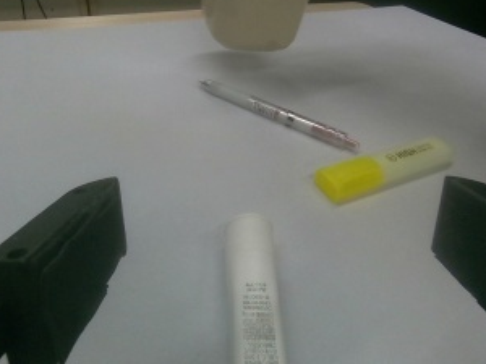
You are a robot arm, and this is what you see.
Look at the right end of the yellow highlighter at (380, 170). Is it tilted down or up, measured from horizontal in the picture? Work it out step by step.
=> Ends: right (451, 148); left (317, 189)
Result: up
